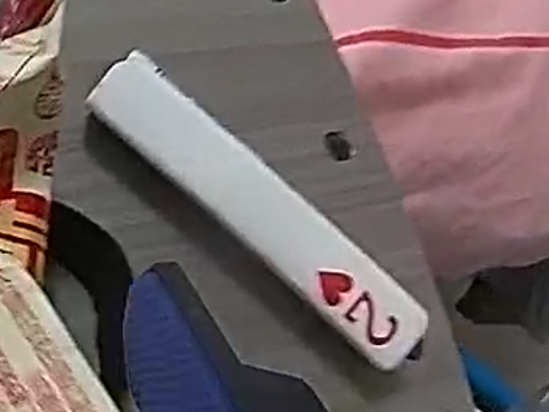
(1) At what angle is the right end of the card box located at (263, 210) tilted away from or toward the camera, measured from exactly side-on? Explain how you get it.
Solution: Ends: right (415, 350); left (106, 73)
Axis, left to right (right, down, forward): (0.75, 0.65, 0.13)
Result: Away by 7 degrees.
